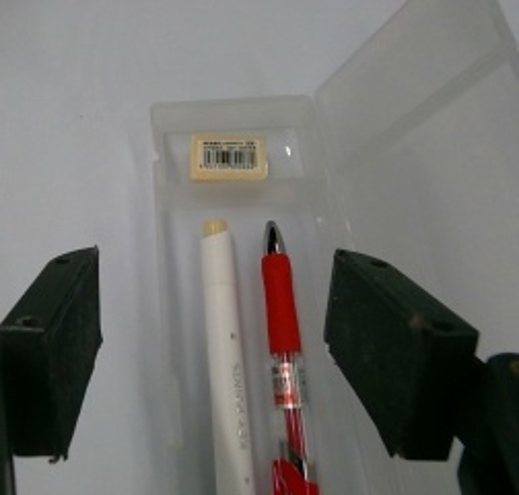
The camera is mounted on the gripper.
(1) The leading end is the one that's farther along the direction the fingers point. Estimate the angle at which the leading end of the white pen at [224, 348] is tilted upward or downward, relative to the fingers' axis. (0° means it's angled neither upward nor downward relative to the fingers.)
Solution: up by 55 deg
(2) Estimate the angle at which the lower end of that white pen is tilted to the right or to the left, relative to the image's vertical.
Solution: right by 5 deg
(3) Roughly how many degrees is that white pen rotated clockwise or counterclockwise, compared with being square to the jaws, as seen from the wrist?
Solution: CCW by 4 deg
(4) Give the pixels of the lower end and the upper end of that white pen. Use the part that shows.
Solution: [236, 494] and [213, 219]
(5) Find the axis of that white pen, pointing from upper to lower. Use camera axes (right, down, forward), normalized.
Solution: x=0.11, y=0.96, z=-0.27
